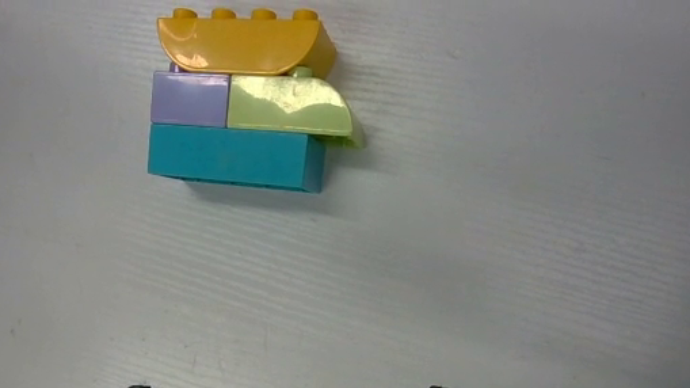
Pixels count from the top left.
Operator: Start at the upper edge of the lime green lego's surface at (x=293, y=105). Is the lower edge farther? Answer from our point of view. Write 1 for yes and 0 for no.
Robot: 0
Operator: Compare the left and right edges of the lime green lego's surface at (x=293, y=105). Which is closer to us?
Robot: the right edge
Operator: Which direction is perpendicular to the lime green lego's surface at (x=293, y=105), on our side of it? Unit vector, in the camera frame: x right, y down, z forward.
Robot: [-0.15, -0.09, -0.98]
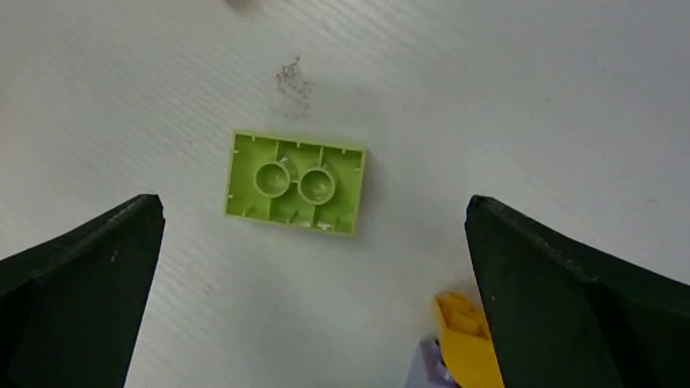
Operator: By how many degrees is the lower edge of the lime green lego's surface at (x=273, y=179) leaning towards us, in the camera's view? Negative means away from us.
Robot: -4
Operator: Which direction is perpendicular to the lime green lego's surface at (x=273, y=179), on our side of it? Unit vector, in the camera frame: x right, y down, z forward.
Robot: [0.02, 0.10, -0.99]
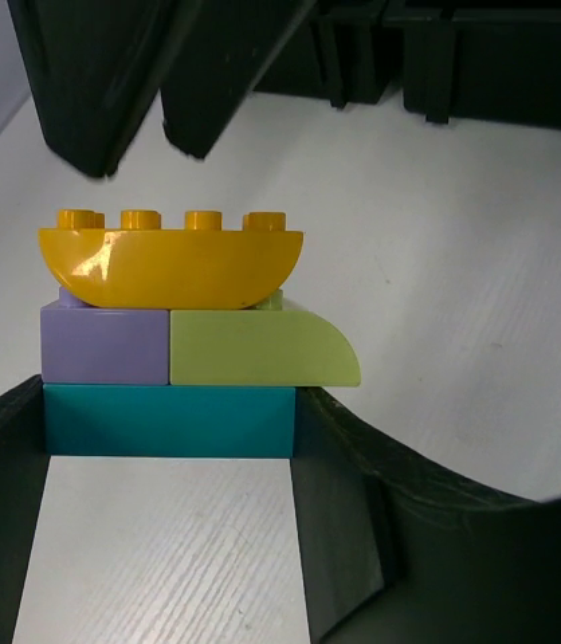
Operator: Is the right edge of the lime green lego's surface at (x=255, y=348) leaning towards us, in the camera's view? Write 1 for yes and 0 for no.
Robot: 0
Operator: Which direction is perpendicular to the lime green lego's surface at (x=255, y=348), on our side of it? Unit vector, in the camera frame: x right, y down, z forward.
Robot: [0.18, 0.12, -0.98]
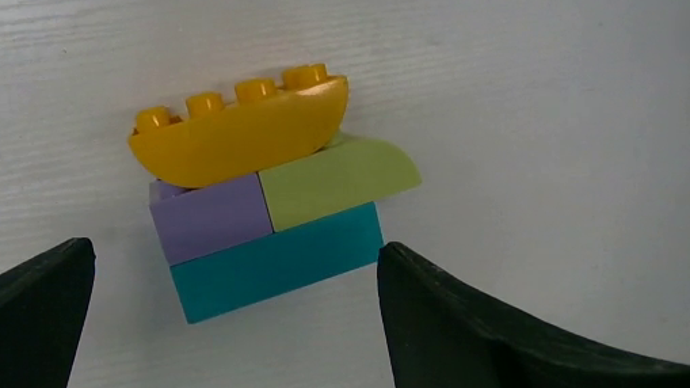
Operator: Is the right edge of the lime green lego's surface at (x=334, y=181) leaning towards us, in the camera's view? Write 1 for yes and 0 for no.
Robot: 0
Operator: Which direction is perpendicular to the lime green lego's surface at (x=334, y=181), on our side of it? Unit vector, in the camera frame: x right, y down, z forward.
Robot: [0.35, 0.17, -0.92]
